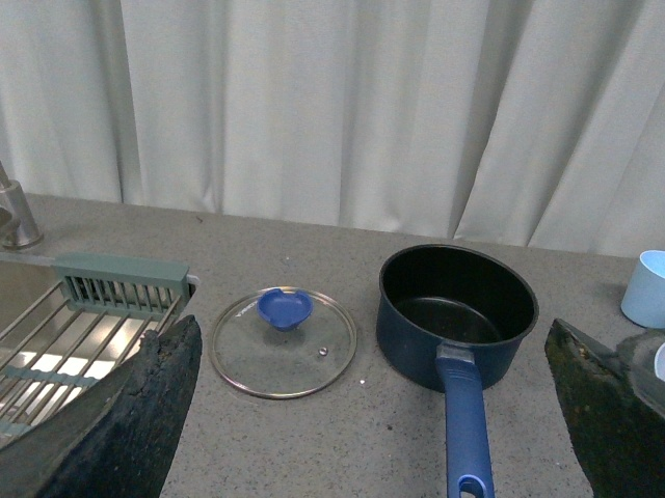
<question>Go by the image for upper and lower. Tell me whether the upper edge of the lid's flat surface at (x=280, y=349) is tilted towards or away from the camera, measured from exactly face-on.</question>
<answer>Away.</answer>
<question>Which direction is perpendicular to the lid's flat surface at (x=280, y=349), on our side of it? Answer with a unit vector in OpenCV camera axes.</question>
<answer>x=0.05, y=-0.84, z=-0.54</answer>
